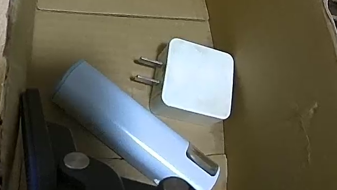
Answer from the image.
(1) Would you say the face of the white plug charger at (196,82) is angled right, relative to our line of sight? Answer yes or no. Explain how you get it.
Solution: Normal (right, down, forward): x=0.38, y=-0.27, z=-0.89
Result: yes
